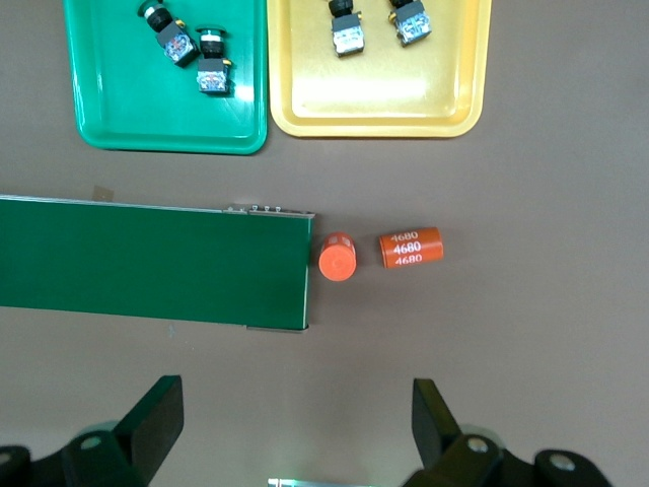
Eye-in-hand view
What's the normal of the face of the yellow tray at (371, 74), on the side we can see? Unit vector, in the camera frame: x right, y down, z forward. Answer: x=-0.05, y=0.23, z=-0.97
